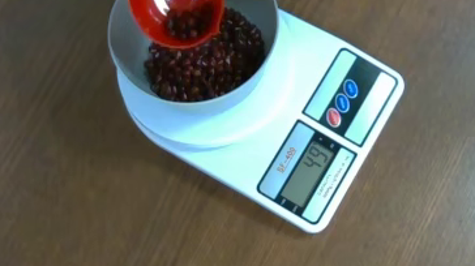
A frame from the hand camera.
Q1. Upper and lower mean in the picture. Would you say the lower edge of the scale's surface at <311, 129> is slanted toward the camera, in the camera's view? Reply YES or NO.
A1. YES

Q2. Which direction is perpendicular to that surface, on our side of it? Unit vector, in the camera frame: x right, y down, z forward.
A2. [-0.05, -0.31, -0.95]

